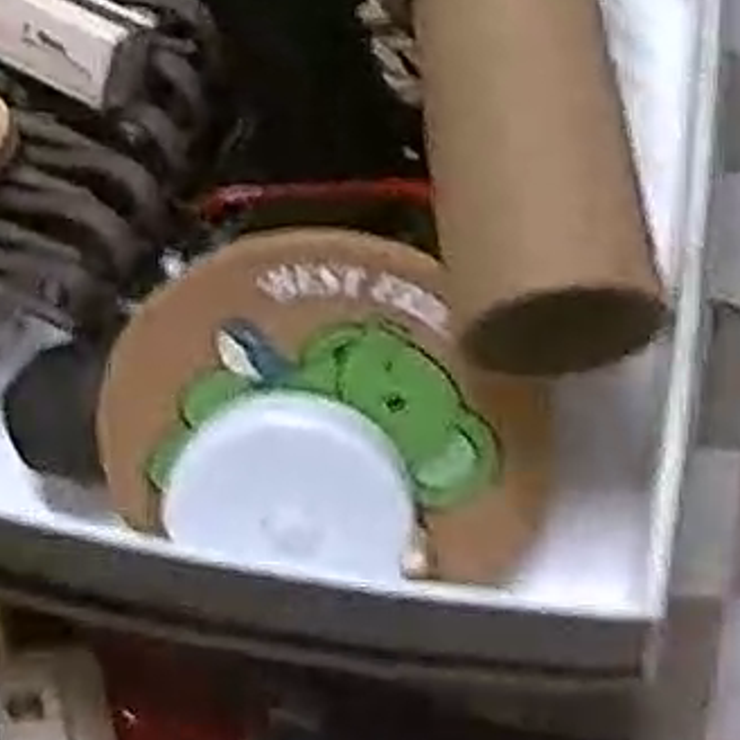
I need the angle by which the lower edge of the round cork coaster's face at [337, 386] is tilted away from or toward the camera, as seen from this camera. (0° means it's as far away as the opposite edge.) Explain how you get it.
Normal (right, down, forward): [-0.05, 0.34, -0.94]
Result: 20 degrees away
